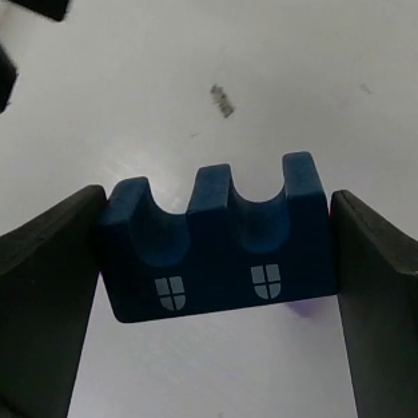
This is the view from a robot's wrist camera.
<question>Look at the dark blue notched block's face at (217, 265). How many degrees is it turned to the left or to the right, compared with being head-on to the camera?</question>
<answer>Left by 6 degrees</answer>
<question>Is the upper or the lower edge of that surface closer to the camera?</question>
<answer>Upper</answer>
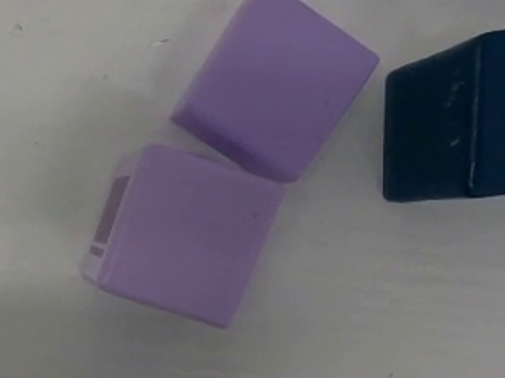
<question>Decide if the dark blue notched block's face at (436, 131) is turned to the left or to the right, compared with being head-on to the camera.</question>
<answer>Left</answer>
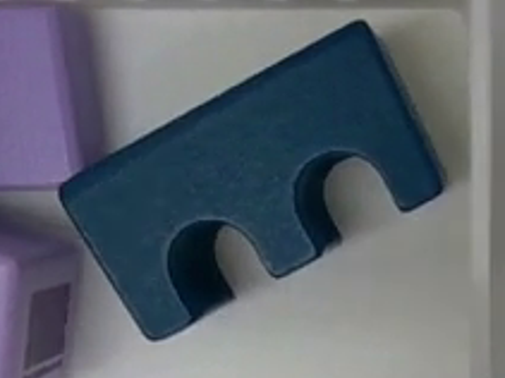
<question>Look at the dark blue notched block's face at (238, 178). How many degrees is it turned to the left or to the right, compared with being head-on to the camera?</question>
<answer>Left by 10 degrees</answer>
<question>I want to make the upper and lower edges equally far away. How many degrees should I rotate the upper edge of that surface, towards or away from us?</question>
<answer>Turn it away from us by 4 degrees</answer>
